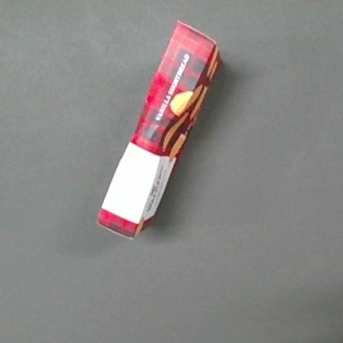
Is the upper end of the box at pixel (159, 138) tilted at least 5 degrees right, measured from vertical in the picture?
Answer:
yes
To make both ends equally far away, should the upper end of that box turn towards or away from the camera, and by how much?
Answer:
turn it 1 degree away from the camera
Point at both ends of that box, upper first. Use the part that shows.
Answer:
(202, 34) and (120, 233)
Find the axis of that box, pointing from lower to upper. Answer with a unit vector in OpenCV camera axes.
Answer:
(0.41, -0.91, -0.07)
